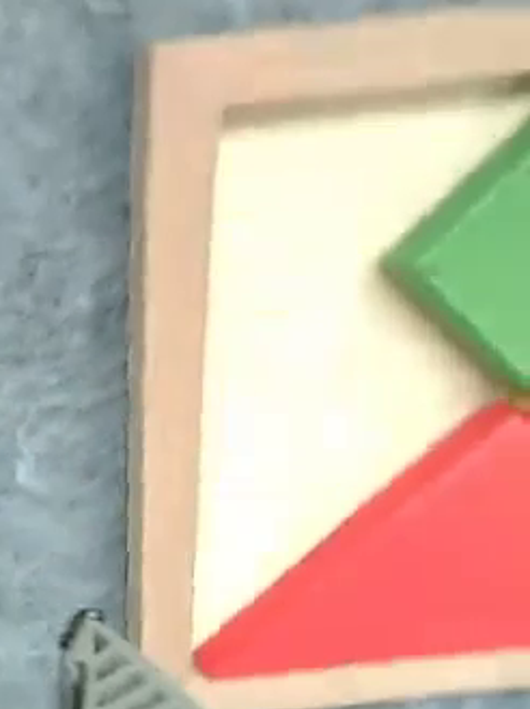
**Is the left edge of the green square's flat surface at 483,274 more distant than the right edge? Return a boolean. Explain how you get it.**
Normal (right, down, forward): [0.37, 0.29, -0.88]
Result: false

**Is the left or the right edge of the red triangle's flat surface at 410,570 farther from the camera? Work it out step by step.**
Normal (right, down, forward): [0.36, 0.32, -0.88]
Result: right

